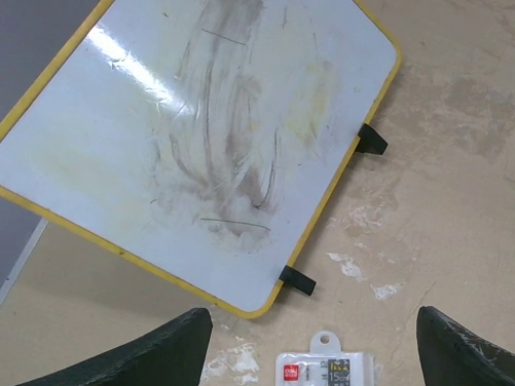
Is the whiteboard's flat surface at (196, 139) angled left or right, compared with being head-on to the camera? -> right
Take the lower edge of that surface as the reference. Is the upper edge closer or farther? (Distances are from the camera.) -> farther
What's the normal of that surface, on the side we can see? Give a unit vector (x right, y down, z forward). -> [0.34, -0.10, -0.93]
